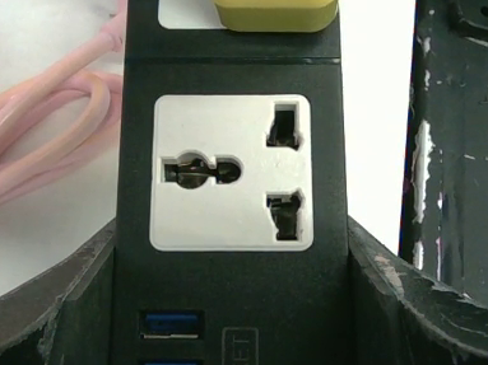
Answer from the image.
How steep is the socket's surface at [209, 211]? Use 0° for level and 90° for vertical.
14 degrees
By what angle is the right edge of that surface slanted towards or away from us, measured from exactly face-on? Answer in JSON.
{"direction": "towards", "degrees": 4}
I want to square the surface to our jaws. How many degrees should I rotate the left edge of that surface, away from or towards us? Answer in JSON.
{"turn": "towards", "degrees": 1}
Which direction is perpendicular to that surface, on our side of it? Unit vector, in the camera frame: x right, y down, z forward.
(-0.01, -0.18, -0.98)
